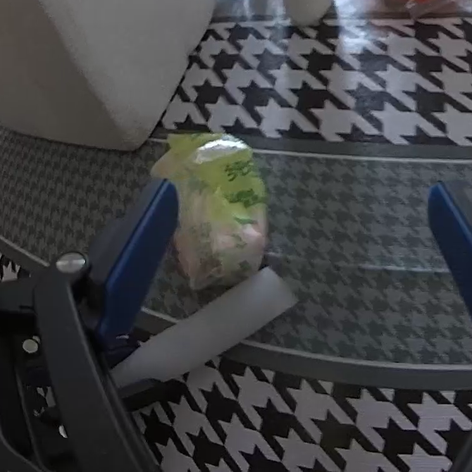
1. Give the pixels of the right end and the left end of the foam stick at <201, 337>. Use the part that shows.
<284, 281> and <115, 385>
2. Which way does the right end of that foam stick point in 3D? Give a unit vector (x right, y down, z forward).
x=0.80, y=-0.59, z=-0.09
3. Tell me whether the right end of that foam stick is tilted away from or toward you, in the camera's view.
toward me
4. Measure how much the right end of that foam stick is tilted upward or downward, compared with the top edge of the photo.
upward by 32 deg
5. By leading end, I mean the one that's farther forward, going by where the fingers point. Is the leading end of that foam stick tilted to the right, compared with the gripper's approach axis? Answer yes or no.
yes
